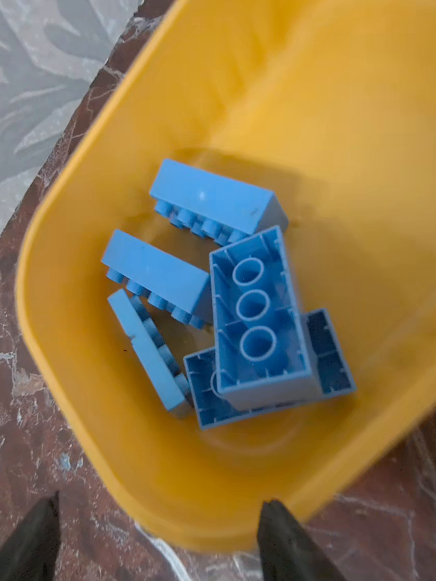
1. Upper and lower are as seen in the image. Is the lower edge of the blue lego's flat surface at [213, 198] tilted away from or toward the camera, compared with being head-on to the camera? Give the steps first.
Normal (right, down, forward): [-0.40, -0.28, -0.87]
Result: Toward
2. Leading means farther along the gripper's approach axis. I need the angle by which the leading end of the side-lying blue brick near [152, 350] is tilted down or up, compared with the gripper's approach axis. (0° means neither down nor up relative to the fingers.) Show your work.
Ends: upper [119, 289]; lower [186, 413]
Axis, lower to upper (right, down, forward): [-0.54, -0.73, 0.43]
Fingers: [-0.17, -0.39, 0.90]
Result: Up by 31 degrees
